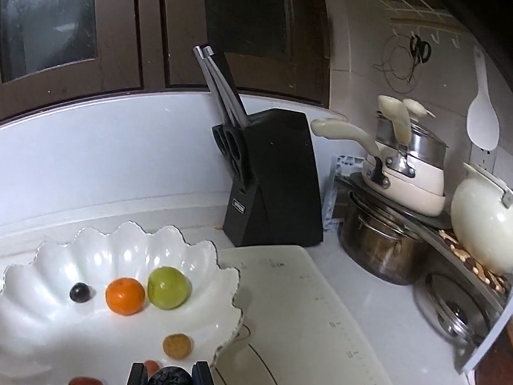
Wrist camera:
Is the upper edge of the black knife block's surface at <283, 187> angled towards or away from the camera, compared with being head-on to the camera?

towards

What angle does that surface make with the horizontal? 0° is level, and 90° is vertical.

89 deg

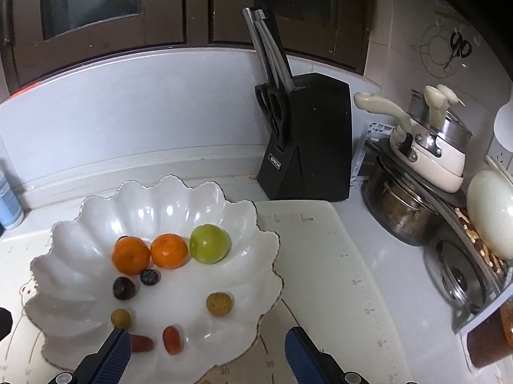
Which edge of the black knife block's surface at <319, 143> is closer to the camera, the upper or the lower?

upper

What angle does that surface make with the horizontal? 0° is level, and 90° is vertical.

89 deg

